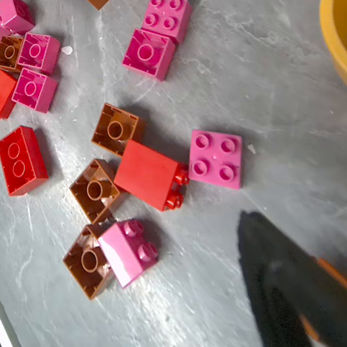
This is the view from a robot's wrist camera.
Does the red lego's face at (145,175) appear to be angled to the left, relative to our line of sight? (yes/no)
Yes.
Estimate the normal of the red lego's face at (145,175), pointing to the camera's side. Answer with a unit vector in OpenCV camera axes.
(-0.22, 0.03, -0.98)
